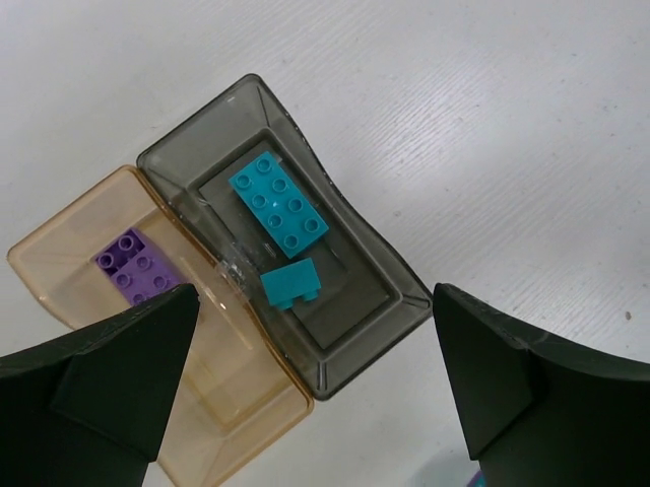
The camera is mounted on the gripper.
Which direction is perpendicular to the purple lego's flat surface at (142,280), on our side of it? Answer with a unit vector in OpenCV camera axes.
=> x=0.01, y=-0.11, z=-0.99
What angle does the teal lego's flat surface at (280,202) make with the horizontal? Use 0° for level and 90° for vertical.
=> 2°
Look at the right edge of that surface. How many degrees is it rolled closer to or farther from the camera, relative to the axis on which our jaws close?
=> 0°
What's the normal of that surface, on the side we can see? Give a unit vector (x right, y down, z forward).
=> x=-0.02, y=-0.07, z=-1.00
